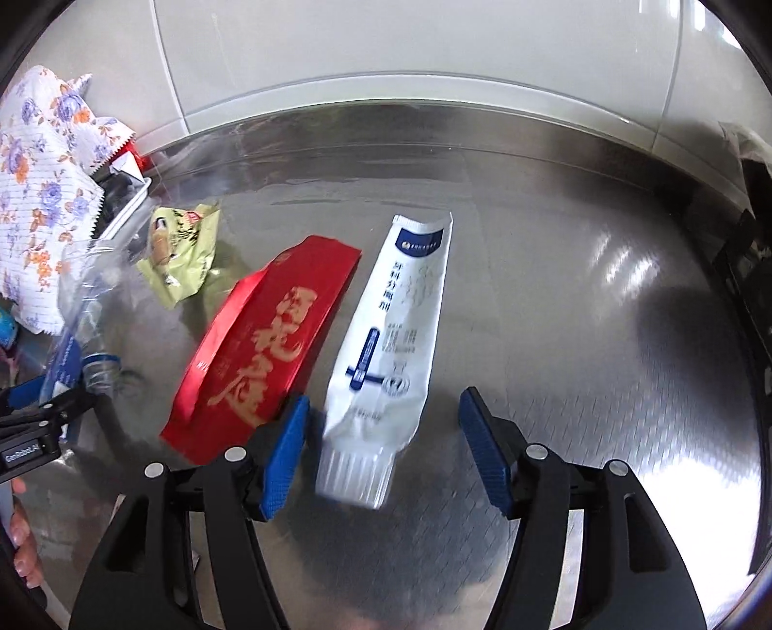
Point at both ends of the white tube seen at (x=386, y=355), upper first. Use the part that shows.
(x=426, y=206) and (x=345, y=504)

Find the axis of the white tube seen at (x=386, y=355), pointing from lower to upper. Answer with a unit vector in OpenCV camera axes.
(0.23, -0.78, 0.58)

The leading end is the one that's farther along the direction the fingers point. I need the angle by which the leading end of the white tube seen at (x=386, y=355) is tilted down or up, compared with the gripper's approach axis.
39° up.

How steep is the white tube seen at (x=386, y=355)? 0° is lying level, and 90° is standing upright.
2°.

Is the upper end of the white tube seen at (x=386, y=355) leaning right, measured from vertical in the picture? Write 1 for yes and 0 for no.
1

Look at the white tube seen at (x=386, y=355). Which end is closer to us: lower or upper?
The lower end.

